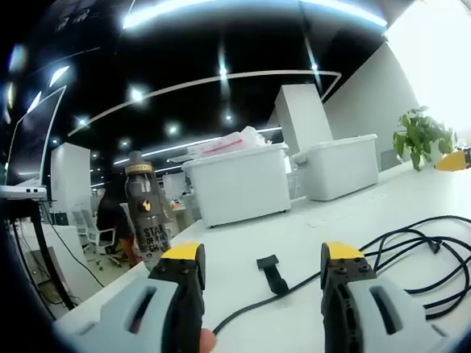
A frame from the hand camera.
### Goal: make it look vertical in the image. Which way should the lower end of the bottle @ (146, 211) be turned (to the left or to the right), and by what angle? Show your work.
Ends: lower (161, 269); upper (140, 151)
Result: Turn it 10 deg left.

